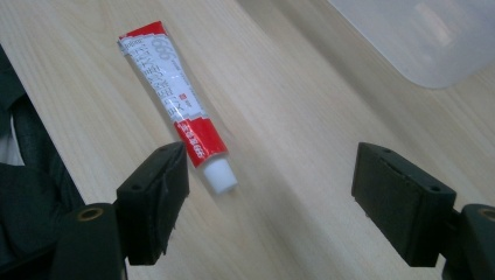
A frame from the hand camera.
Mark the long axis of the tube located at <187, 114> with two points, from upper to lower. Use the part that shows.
<140, 27> and <228, 190>
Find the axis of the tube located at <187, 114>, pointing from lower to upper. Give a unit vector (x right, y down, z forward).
x=-0.50, y=-0.81, z=0.32
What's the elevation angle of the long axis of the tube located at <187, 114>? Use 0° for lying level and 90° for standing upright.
5 degrees
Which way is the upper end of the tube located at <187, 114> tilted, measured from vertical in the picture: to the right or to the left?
Left
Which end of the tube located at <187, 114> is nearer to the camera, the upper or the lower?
Lower
